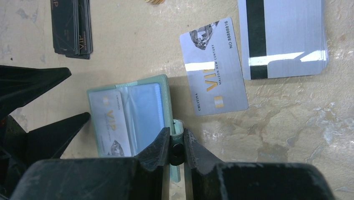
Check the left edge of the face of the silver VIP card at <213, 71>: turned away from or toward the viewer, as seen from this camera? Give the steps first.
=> Normal (right, down, forward): (-0.48, 0.13, -0.87)
Result: away
